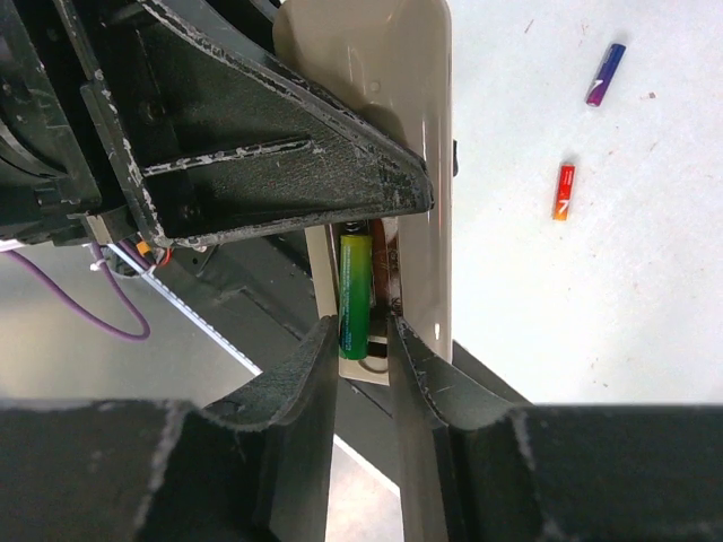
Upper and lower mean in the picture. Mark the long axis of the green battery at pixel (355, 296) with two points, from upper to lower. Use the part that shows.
(357, 235) and (352, 359)
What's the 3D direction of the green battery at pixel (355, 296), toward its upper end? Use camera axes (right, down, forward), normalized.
[0.04, -0.97, -0.26]
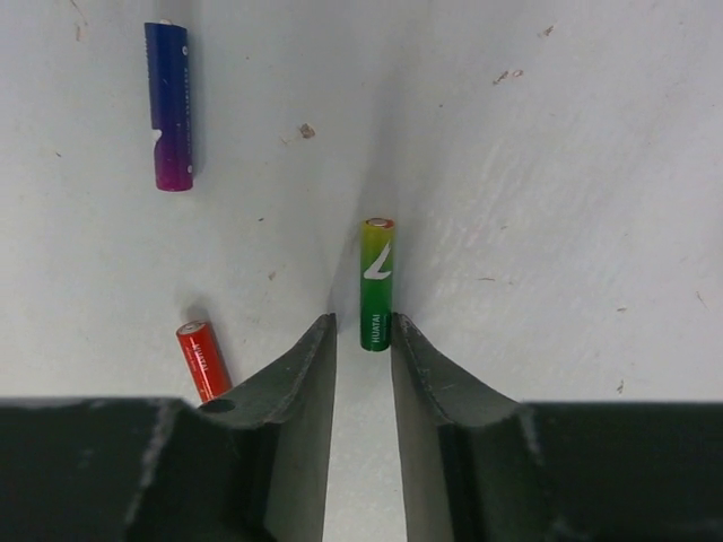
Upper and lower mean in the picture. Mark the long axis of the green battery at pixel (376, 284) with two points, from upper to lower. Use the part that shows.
(377, 218) and (375, 350)
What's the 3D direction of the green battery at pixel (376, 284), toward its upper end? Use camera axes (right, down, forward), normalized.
[0.00, -0.93, -0.36]
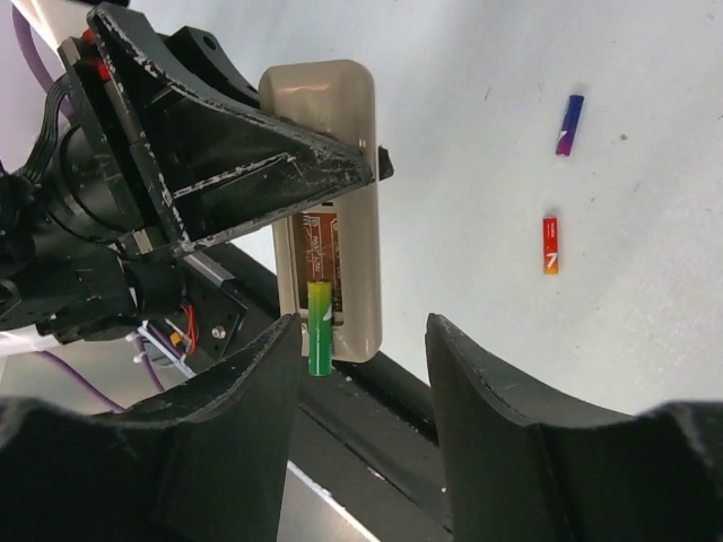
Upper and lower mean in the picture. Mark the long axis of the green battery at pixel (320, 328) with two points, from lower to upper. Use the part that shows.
(320, 375) and (319, 281)
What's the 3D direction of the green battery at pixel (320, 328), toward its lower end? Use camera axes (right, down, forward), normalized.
[0.00, 1.00, 0.09]
